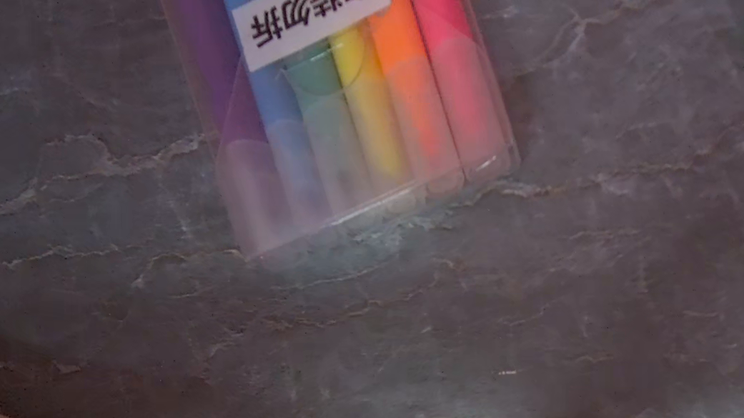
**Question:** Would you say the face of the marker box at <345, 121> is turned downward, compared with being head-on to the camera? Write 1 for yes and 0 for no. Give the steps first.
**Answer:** Normal (right, down, forward): [-0.38, -0.26, -0.89]
Result: 0

